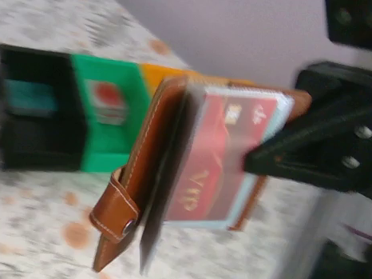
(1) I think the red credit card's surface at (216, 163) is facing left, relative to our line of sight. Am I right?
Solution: No
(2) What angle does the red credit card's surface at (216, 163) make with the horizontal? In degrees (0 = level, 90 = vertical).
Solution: 55°
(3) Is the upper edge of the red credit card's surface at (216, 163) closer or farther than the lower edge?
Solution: Closer
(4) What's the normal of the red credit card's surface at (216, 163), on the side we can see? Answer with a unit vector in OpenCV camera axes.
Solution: x=0.52, y=0.35, z=-0.78
